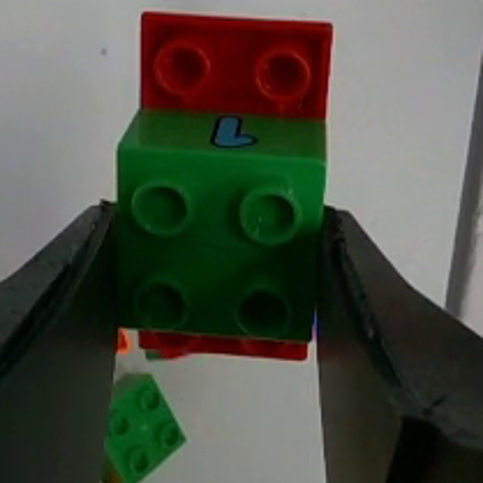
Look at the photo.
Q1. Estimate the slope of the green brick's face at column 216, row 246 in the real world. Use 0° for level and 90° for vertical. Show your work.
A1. Normal (right, down, forward): [-0.05, 0.40, -0.91]
Up: [0.60, -0.12, -0.79]
Result: 50°

